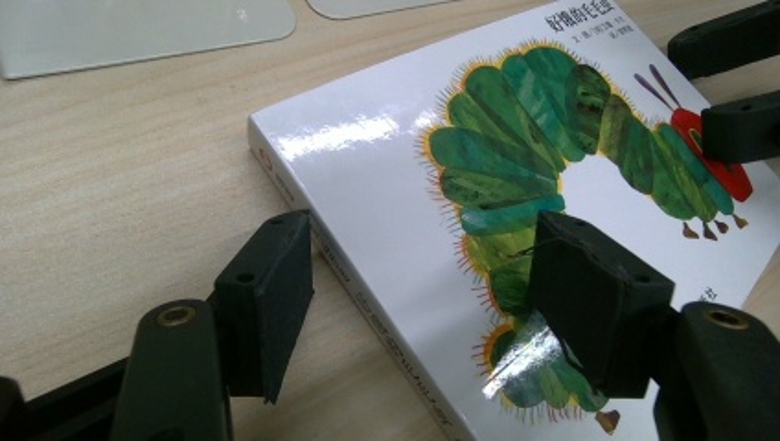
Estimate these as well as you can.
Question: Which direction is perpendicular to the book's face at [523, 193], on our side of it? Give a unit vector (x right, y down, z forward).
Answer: [0.28, -0.36, -0.89]

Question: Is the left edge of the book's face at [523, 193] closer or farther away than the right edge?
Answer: closer

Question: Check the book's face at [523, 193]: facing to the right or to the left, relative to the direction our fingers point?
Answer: to the right

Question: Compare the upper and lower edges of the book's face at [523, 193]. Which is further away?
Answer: the upper edge

